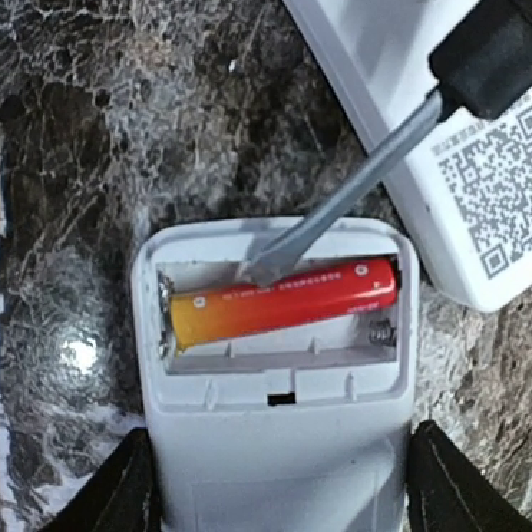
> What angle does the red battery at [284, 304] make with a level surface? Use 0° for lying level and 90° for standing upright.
3 degrees
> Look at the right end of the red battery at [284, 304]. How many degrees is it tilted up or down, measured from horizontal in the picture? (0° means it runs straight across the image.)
up by 13 degrees
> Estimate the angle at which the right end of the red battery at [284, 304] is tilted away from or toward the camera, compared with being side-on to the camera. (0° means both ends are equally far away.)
away from the camera by 3 degrees
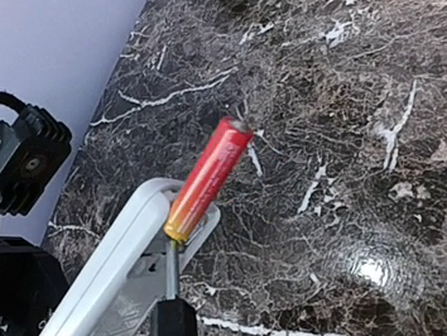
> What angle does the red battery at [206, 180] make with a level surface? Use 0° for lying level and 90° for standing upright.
12 degrees
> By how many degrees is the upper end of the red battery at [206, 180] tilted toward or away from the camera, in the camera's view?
toward the camera by 23 degrees
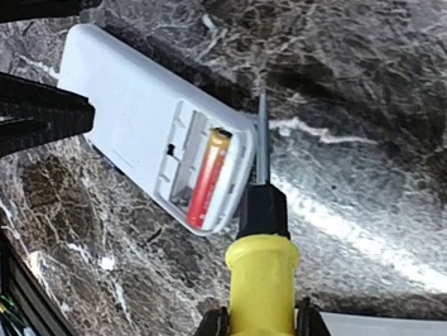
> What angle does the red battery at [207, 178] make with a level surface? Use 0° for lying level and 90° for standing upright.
1 degree
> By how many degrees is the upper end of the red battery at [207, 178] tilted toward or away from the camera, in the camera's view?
toward the camera by 27 degrees
